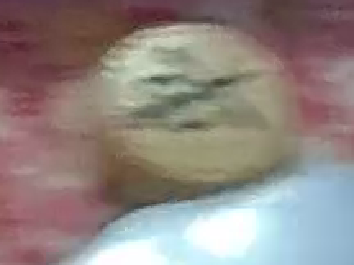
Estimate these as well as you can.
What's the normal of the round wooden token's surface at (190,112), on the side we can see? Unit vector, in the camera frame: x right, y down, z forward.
(0.14, -0.55, -0.82)
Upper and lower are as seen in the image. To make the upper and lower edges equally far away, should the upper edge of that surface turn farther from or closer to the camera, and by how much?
turn it closer to the camera by 35°
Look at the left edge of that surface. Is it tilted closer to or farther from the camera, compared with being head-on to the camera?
closer
